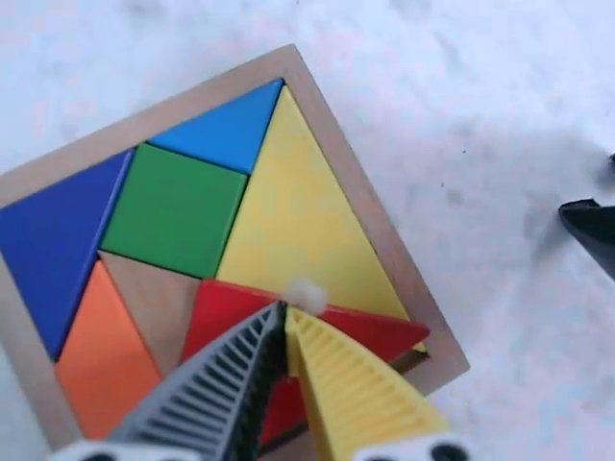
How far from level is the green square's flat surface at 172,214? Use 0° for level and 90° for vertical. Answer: 2°
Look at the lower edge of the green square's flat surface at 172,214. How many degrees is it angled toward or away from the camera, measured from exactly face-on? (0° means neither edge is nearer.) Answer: 8° toward
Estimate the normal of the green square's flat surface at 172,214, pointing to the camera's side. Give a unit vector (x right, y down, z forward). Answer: x=0.08, y=-0.09, z=-0.99
